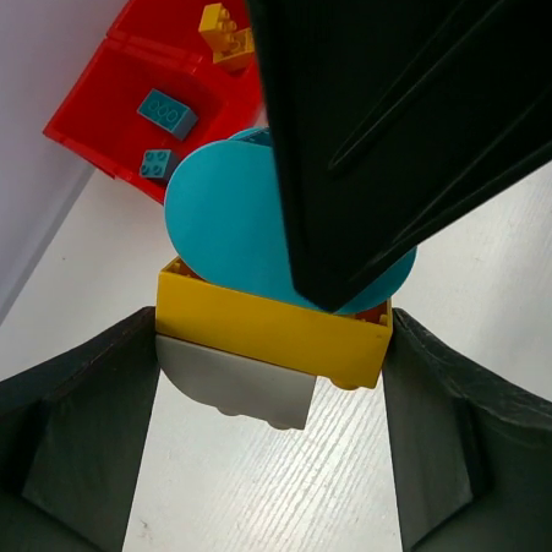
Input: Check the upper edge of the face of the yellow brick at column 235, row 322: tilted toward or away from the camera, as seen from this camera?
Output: Toward.
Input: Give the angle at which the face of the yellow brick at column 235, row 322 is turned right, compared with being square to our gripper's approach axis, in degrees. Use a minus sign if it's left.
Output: -14
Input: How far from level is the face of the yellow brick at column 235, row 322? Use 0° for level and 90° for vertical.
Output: 39 degrees.
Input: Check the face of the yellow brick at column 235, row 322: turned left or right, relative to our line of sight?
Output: Left.
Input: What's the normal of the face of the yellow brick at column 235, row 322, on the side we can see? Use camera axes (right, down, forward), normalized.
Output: (-0.22, 0.37, -0.90)
